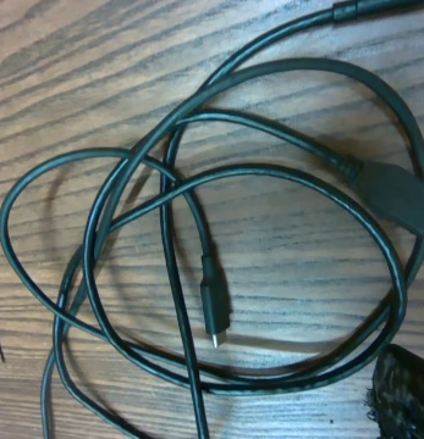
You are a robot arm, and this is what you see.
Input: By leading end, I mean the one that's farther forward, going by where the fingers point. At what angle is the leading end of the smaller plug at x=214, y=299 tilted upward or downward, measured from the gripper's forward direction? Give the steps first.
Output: Ends: upper x=209, y=254; lower x=220, y=346
Axis, lower to upper (right, down, forward): [-0.11, -0.99, -0.11]
Fingers: [-0.06, -0.42, 0.91]
Result: Upward by 71 deg.
